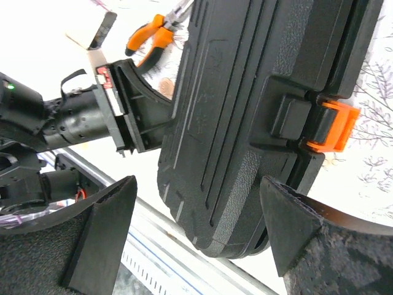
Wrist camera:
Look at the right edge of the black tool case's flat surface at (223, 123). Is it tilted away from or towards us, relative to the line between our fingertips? towards us
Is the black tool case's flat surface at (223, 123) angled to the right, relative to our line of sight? nope
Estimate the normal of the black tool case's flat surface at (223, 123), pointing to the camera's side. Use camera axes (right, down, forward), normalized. (-0.82, -0.03, -0.57)
